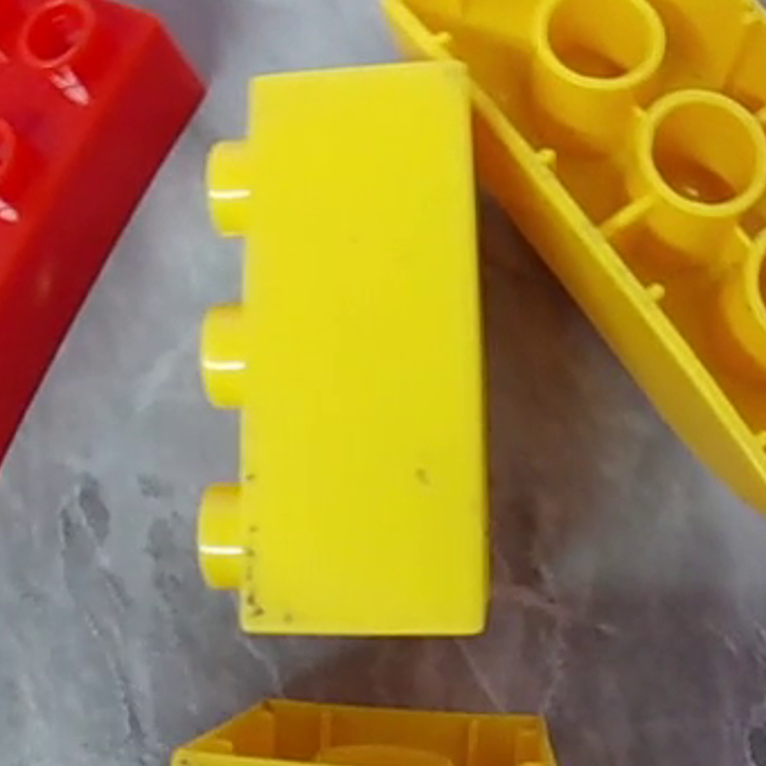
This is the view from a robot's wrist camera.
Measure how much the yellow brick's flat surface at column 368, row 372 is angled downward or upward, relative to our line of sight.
Up by 11 deg
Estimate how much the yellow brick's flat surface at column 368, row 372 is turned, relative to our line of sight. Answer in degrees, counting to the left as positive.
9
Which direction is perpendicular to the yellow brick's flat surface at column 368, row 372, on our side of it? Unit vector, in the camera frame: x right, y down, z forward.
x=-0.14, y=-0.17, z=-0.98
